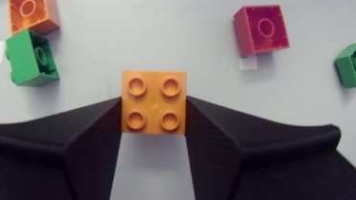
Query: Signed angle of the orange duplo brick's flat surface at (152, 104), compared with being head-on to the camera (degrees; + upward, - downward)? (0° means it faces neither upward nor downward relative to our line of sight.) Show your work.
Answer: Normal (right, down, forward): (0.10, 0.08, -0.99)
Result: -6
